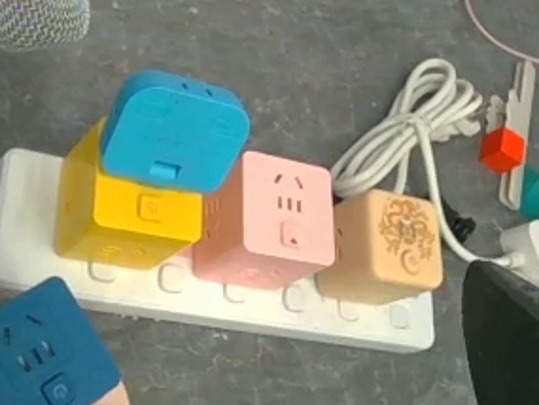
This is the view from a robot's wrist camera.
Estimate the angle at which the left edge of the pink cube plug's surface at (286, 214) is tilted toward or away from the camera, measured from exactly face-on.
Toward by 34 deg
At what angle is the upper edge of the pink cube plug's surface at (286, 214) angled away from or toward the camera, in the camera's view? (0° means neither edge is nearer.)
Away by 22 deg
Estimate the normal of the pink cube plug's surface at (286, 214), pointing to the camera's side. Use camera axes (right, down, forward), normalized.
[0.51, -0.33, -0.79]
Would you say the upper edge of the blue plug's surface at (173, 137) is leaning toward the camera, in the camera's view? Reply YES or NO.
YES
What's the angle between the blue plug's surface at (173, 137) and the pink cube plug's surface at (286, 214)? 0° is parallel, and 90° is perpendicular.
60 deg
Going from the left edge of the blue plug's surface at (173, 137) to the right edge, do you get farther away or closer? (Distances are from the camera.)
Farther away
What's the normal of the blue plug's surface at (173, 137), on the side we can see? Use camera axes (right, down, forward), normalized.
[0.25, 0.64, -0.73]
